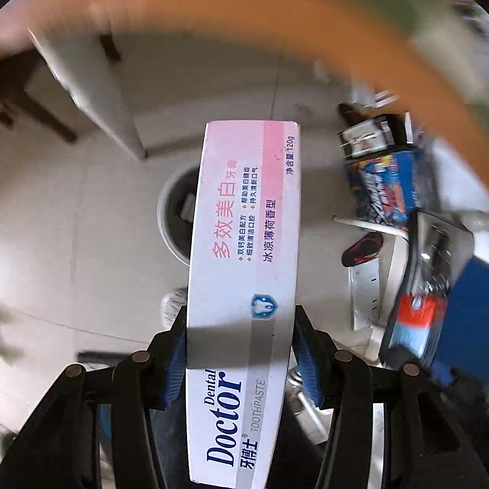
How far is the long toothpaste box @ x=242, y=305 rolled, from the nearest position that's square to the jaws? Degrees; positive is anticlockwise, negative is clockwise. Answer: -3
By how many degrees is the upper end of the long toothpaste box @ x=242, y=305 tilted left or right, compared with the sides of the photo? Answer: Right by 4 degrees.
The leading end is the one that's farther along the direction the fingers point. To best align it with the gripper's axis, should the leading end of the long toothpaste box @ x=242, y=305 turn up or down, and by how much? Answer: Turn it down by 71 degrees.
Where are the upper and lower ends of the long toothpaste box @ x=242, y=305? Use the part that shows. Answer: x=252, y=118 and x=229, y=488
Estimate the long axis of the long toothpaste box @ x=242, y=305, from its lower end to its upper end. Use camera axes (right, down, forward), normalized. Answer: x=0.06, y=-0.99, z=0.09
